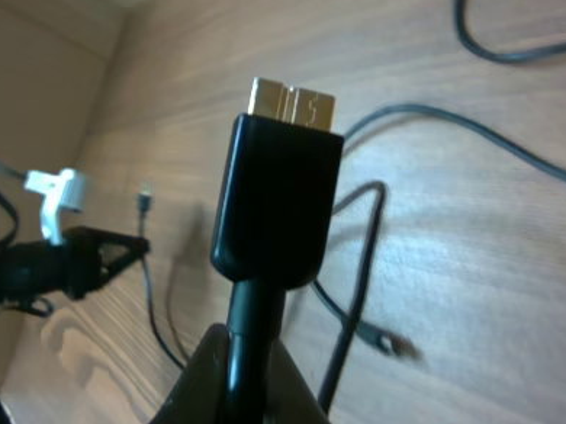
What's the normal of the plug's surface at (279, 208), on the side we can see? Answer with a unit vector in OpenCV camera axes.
x=0.20, y=-0.02, z=-0.98

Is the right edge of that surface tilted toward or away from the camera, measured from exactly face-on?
away from the camera

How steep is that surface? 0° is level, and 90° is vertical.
58 degrees

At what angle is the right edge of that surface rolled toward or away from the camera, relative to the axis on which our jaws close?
away from the camera by 7 degrees

